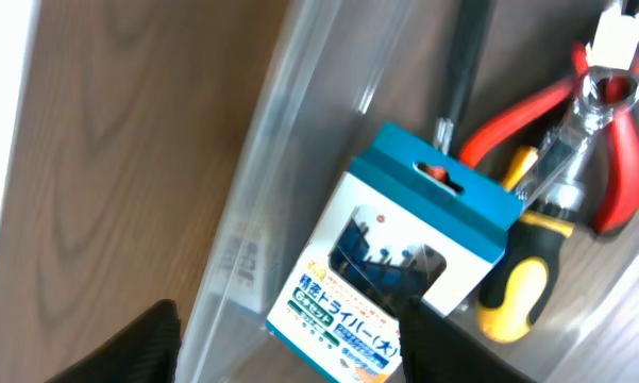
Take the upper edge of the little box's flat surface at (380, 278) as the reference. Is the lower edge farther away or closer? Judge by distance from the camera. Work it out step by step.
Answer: Normal (right, down, forward): x=-0.41, y=0.25, z=-0.88
Result: farther away
